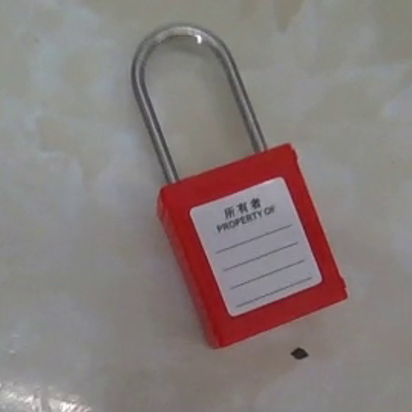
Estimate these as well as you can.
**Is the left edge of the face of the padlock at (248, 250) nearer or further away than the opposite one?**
Nearer

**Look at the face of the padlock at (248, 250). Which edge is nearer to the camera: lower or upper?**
Lower

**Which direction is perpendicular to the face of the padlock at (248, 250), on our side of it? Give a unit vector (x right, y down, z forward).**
(0.13, -0.24, -0.96)

